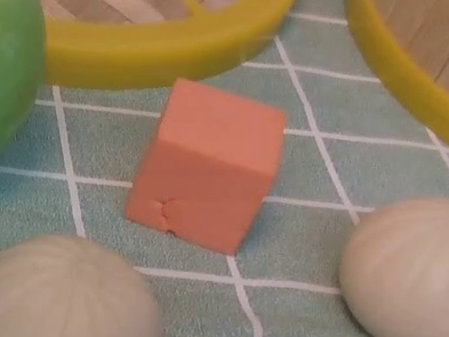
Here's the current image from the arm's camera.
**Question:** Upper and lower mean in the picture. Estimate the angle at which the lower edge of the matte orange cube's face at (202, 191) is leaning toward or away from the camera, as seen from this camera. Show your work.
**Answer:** Normal (right, down, forward): (-0.13, 0.59, -0.80)
Result: 38° away

